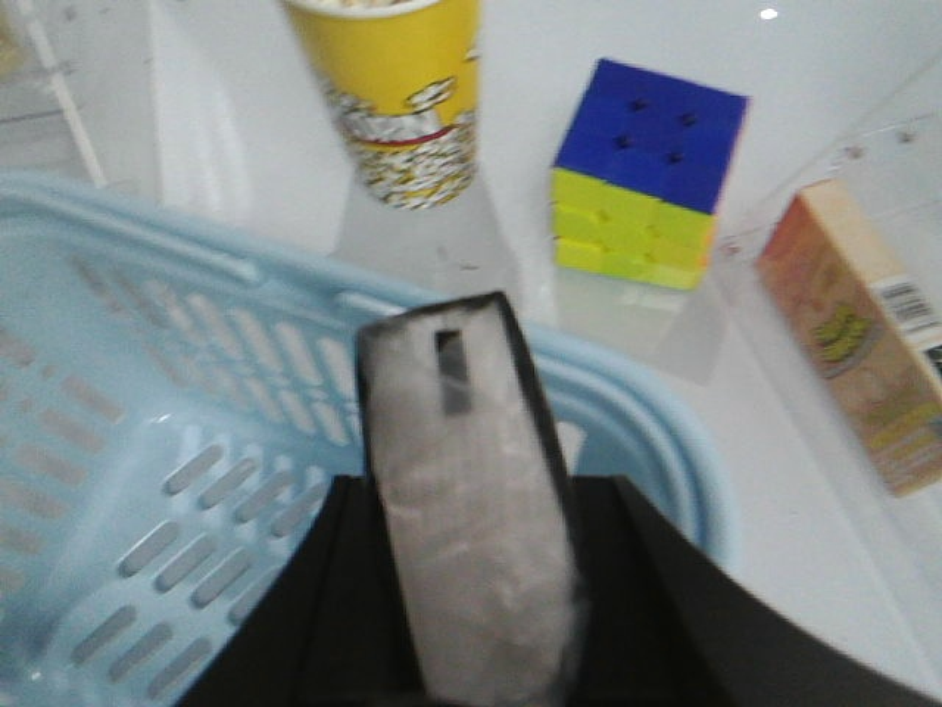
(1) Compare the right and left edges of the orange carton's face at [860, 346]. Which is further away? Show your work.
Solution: Normal (right, down, forward): x=-0.94, y=0.32, z=-0.11
Result: The left edge.
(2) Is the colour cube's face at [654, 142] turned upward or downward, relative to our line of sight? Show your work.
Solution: Normal (right, down, forward): x=-0.02, y=-0.41, z=-0.91
Result: Upward.
